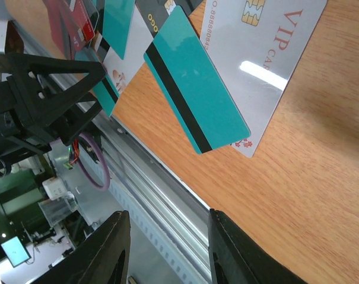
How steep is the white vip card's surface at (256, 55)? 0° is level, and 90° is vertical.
1°

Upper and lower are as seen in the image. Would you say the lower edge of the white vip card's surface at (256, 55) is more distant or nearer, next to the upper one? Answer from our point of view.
more distant

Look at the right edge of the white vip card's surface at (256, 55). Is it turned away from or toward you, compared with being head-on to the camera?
toward

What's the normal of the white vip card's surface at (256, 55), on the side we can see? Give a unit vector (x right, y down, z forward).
(-0.72, 0.41, -0.56)

